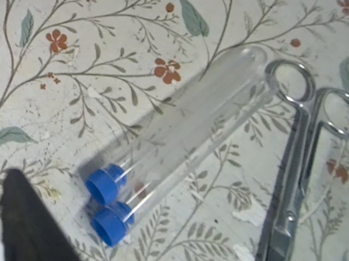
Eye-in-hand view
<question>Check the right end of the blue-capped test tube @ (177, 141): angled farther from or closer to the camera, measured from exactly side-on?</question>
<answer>farther</answer>
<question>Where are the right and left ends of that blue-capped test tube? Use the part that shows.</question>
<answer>(273, 52) and (88, 223)</answer>
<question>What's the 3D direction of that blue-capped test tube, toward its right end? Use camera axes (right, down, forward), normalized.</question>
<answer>x=0.60, y=-0.57, z=0.56</answer>
